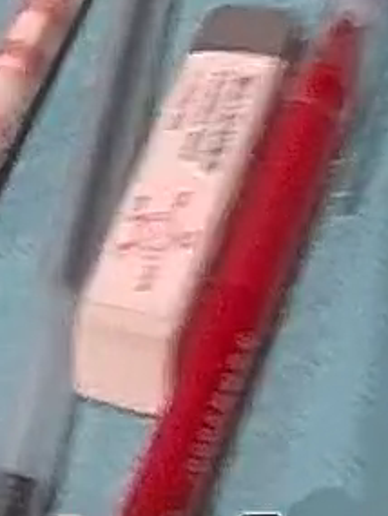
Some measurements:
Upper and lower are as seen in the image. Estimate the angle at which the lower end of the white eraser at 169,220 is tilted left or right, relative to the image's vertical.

22 degrees left.

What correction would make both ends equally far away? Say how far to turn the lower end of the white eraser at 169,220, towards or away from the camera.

Turn it 22 degrees away from the camera.

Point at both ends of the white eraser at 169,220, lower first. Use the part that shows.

94,404 and 244,36

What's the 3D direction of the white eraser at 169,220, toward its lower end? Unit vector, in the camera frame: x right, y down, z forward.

(-0.34, 0.88, -0.34)

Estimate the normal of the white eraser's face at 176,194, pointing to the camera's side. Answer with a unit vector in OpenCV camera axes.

(-0.34, -0.48, -0.81)

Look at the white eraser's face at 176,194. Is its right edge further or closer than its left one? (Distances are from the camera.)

Closer.

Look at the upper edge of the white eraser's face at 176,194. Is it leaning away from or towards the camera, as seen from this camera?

Away.

